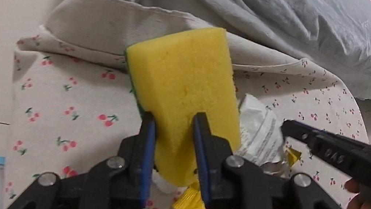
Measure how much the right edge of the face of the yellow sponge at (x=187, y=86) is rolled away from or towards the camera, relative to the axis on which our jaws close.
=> Away by 28 degrees
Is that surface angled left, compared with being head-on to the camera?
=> No
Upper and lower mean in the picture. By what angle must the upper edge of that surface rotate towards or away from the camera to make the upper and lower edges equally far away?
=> Turn it away from the camera by 7 degrees
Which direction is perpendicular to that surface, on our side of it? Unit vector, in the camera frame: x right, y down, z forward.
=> (0.52, 0.18, -0.83)
